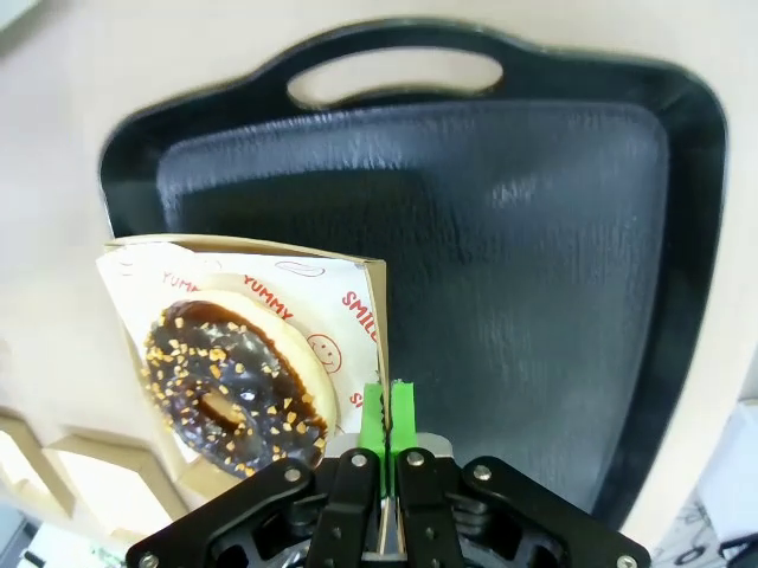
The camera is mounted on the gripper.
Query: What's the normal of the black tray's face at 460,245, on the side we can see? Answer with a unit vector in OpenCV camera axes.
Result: [-0.11, 0.43, -0.90]
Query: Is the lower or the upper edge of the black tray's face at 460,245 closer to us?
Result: upper
